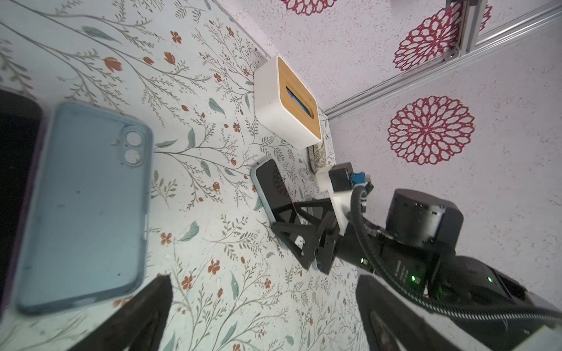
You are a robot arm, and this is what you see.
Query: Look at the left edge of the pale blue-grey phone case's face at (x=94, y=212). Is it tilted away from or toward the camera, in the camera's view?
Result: Toward
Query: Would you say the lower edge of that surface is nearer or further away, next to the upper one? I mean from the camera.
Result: Nearer
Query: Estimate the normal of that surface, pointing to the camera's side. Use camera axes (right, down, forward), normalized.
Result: [0.80, -0.26, -0.55]
